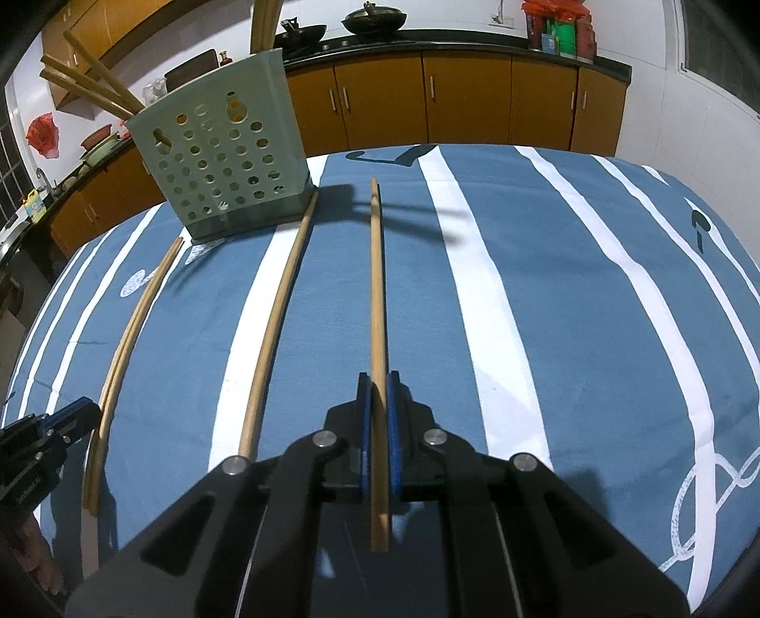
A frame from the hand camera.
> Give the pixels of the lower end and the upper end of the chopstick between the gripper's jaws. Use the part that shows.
(381, 552) and (376, 177)
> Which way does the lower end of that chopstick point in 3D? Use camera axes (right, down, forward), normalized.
x=0.02, y=0.77, z=-0.63
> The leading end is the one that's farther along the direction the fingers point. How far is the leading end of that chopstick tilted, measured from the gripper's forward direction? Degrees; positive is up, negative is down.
36
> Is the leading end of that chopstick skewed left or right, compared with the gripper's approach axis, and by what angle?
left by 1 deg
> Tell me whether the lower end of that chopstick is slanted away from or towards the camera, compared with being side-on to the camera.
towards the camera
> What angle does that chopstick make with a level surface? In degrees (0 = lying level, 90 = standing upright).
1 deg
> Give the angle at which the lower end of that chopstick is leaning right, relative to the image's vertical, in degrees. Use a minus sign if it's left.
1
